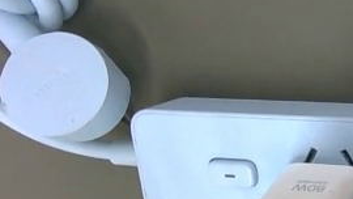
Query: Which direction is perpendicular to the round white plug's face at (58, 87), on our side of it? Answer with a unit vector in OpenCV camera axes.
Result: [-0.39, -0.10, -0.92]
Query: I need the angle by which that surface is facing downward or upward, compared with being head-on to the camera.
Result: 8 degrees upward.
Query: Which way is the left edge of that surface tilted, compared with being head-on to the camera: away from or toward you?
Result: Away from me.
